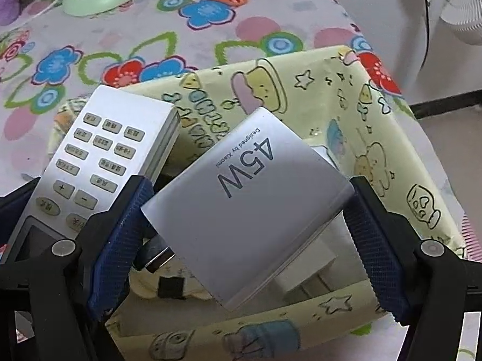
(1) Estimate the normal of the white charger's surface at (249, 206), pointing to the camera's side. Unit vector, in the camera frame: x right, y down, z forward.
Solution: (-0.10, -0.29, -0.95)
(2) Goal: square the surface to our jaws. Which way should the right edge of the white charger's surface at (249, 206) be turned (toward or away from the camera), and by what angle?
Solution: Turn it 5 degrees away from the camera.
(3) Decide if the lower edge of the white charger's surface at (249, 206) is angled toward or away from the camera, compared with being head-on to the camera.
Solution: Toward.
